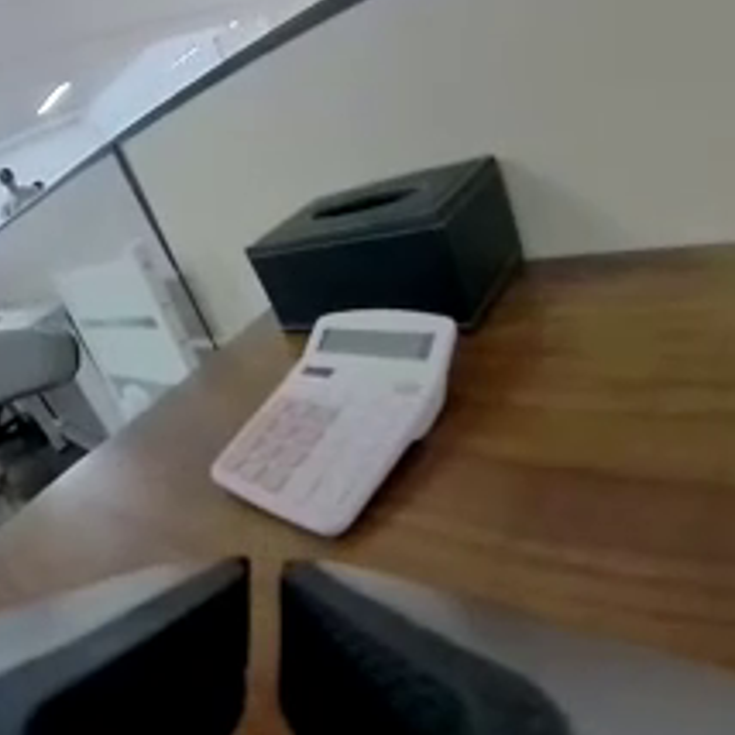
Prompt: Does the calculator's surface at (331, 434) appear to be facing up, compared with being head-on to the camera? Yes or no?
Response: Yes

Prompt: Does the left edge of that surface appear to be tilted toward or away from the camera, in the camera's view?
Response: Away

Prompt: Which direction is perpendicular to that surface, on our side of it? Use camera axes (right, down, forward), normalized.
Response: (-0.42, -0.68, -0.60)

